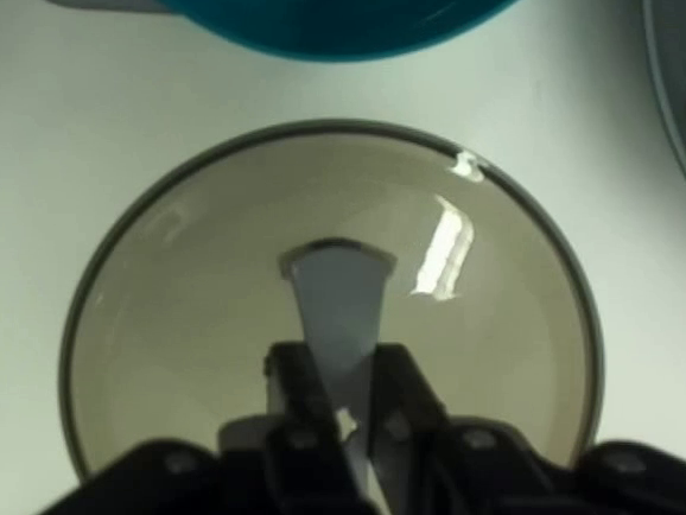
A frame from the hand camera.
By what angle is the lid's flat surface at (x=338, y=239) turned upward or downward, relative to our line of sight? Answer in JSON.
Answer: {"direction": "down", "degrees": 14}
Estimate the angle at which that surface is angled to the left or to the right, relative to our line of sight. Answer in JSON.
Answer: {"direction": "right", "degrees": 8}
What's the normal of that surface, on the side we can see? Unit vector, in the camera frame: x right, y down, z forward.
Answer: [0.14, 0.26, -0.96]
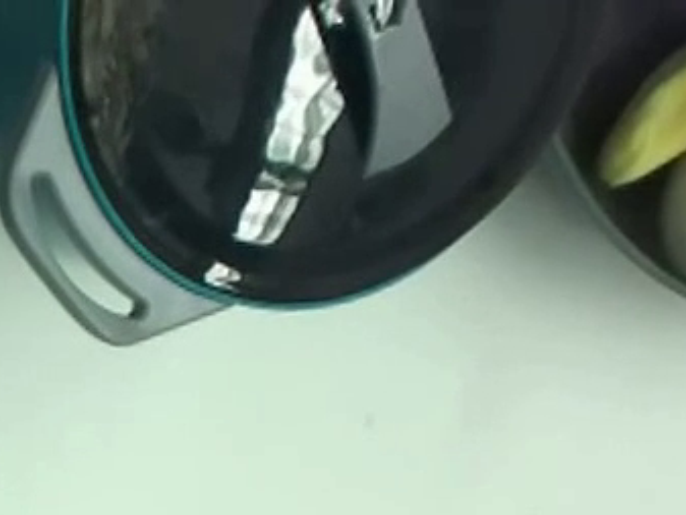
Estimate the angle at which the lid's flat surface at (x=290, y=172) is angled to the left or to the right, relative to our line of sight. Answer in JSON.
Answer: {"direction": "right", "degrees": 26}
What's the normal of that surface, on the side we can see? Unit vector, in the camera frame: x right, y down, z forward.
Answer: [0.45, 0.24, -0.86]
